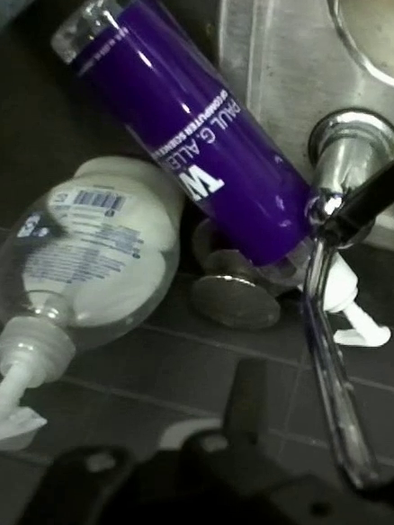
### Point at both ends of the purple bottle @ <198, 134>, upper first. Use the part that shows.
<84, 4> and <297, 247>

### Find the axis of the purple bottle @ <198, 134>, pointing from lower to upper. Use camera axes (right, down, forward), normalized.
[-0.67, -0.70, -0.25]

